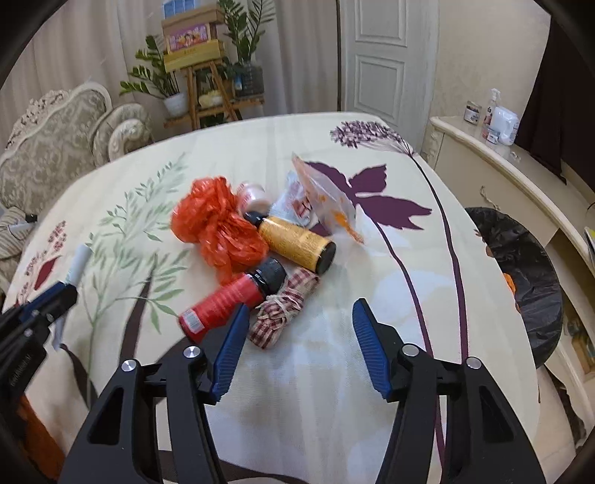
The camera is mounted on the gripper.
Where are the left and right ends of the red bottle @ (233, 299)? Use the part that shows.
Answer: (182, 329) and (284, 268)
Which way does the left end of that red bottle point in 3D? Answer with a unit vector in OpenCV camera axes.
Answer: x=-0.79, y=0.45, z=-0.43
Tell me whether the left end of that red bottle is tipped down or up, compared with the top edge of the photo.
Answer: Down
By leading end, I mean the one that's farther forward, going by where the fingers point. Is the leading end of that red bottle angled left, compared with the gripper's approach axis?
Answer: No
